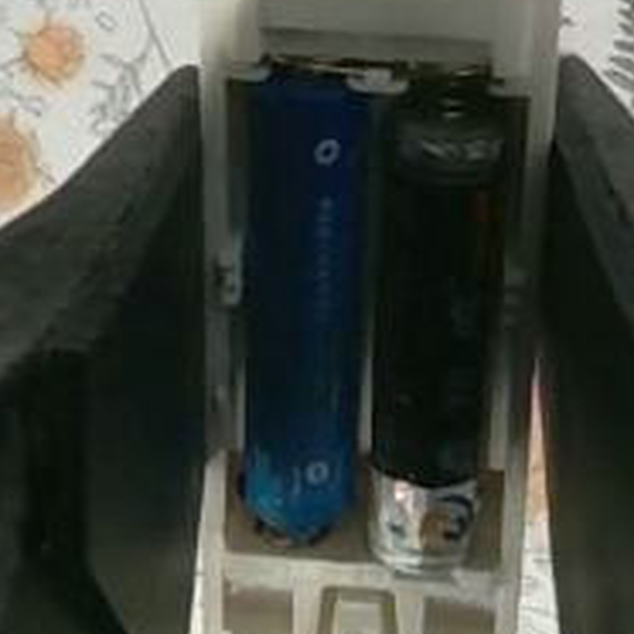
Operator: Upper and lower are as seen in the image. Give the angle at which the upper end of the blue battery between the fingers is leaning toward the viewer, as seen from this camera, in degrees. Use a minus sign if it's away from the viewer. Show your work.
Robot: Ends: upper (306,77); lower (298,543)
Axis, lower to upper (right, down, forward): x=0.02, y=-0.88, z=-0.48
Result: 29
